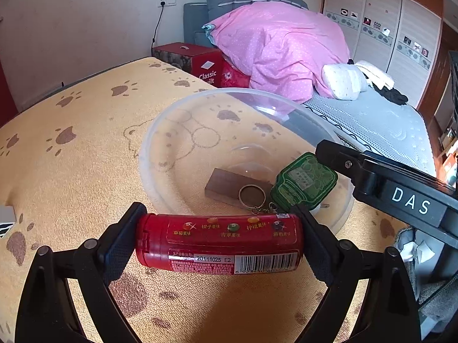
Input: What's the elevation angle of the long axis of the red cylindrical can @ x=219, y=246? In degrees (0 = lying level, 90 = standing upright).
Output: 6 degrees
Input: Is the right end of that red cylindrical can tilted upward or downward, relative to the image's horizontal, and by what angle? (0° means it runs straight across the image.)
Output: 1 degree down
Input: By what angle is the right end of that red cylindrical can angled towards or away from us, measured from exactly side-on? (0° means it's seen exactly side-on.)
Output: 3 degrees towards
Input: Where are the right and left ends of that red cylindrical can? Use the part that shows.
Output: x=303, y=241 and x=135, y=238
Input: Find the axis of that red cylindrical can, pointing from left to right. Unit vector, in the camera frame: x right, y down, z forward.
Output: [1.00, 0.00, 0.00]
